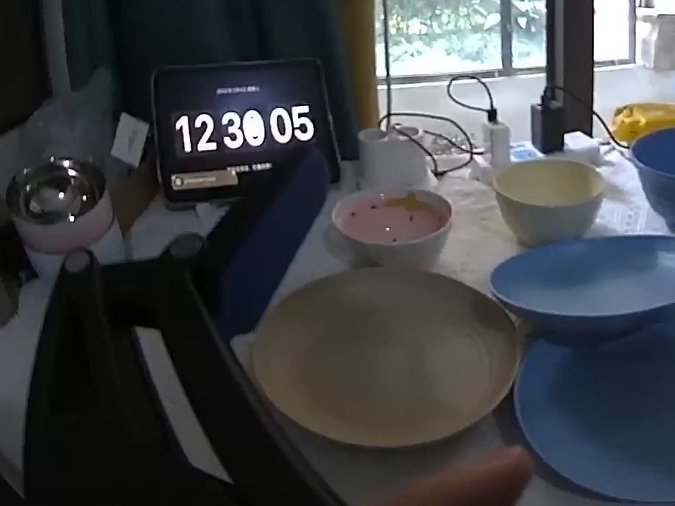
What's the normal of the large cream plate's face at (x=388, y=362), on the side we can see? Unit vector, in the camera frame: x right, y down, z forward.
[-0.11, -0.82, -0.56]
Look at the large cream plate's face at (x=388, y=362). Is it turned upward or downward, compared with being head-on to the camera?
up
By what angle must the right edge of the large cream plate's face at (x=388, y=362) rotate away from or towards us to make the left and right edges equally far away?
turn it 8° away from us
